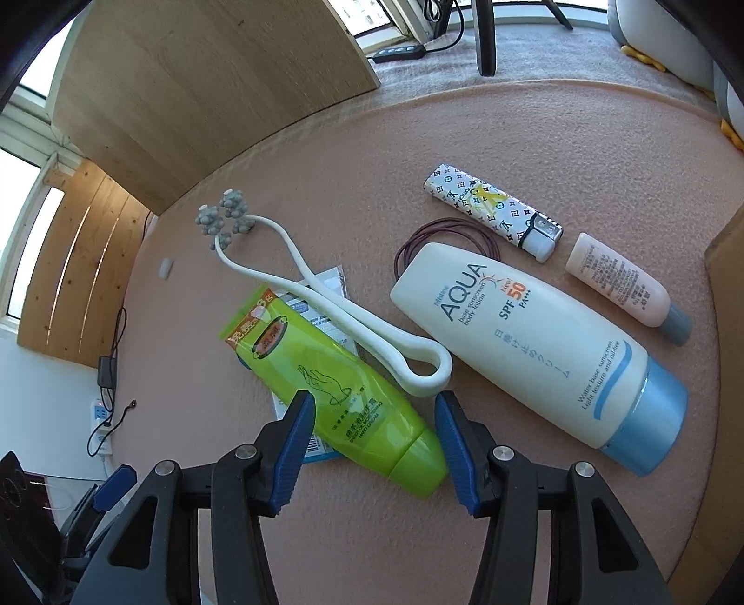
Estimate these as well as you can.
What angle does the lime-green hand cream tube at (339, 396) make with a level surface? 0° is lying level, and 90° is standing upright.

1°

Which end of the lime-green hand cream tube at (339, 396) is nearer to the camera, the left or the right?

right

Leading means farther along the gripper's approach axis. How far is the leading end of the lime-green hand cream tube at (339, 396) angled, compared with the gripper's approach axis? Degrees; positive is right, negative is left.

-51

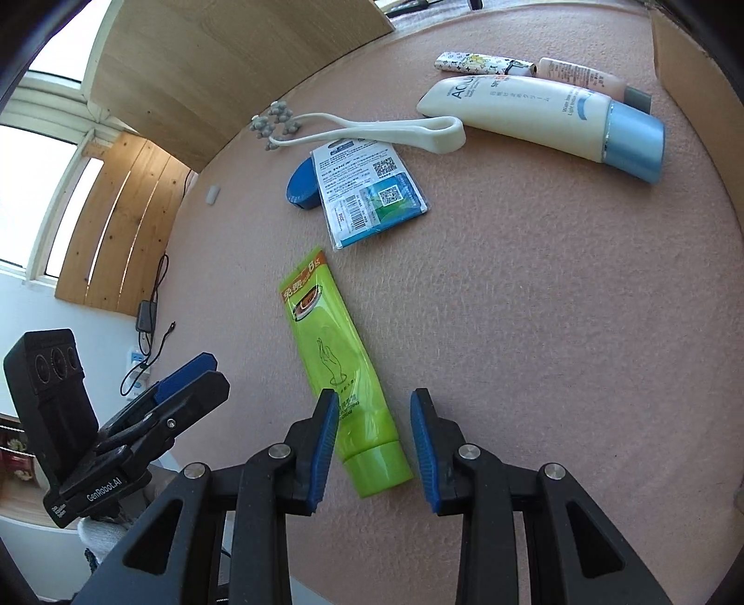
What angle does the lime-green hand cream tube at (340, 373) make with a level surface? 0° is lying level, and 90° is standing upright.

4°

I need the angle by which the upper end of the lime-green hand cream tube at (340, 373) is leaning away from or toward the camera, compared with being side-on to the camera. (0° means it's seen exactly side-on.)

away by 33°

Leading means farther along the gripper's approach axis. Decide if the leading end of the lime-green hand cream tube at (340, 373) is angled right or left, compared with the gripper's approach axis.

left

